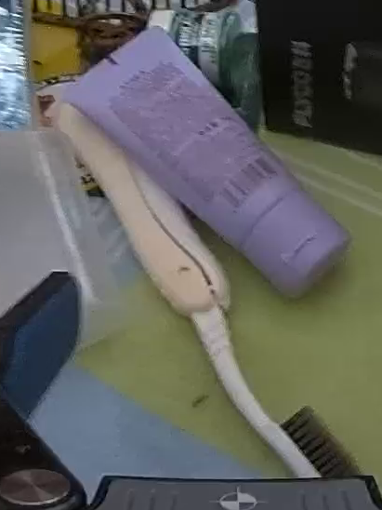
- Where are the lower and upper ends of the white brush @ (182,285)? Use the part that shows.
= (307,483) and (66,81)
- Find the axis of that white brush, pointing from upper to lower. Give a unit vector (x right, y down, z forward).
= x=0.48, y=0.78, z=-0.40
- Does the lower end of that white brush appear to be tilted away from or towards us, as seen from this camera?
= Towards
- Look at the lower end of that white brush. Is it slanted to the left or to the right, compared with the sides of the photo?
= Right
